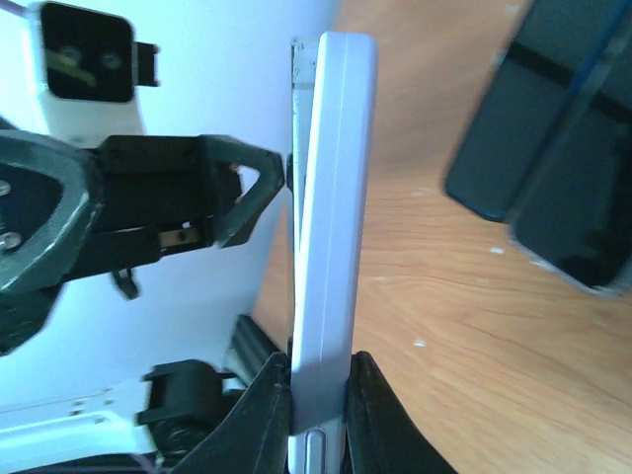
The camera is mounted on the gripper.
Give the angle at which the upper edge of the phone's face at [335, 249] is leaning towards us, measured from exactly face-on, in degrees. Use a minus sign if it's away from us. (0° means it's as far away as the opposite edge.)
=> 6
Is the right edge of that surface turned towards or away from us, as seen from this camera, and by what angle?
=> away from us by 6 degrees
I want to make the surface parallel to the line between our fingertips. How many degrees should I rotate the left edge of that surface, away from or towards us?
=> turn it away from us by 4 degrees
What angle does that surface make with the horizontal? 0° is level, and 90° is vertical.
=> 70 degrees
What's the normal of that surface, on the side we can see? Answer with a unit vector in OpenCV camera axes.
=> (0.05, 0.07, -1.00)
